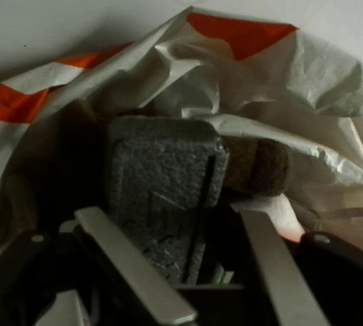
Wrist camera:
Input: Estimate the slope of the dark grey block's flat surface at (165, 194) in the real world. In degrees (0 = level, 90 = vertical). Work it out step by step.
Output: Normal (right, down, forward): (0.23, 0.46, -0.86)
Up: (0.02, 0.63, -0.78)
Result: 16°
